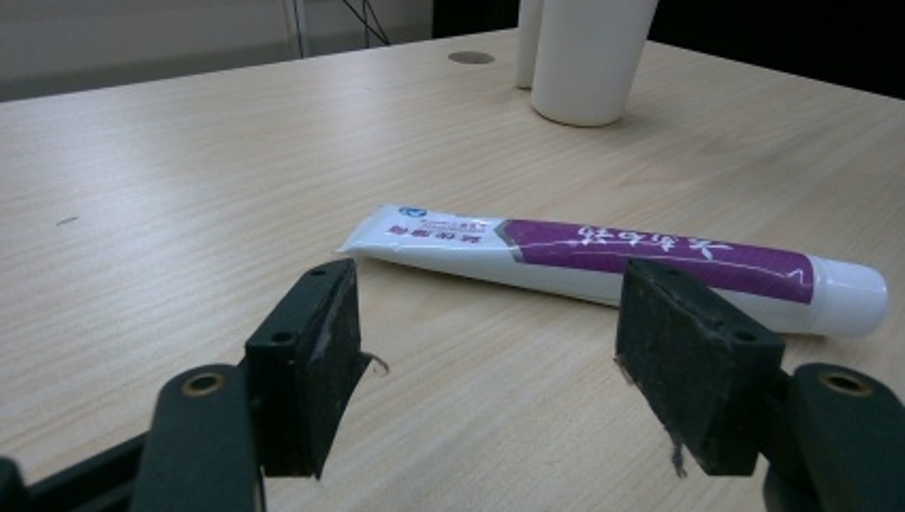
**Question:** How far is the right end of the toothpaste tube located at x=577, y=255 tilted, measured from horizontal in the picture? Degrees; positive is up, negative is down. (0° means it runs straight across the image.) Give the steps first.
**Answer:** Ends: right x=888, y=291; left x=342, y=228
Result: -7

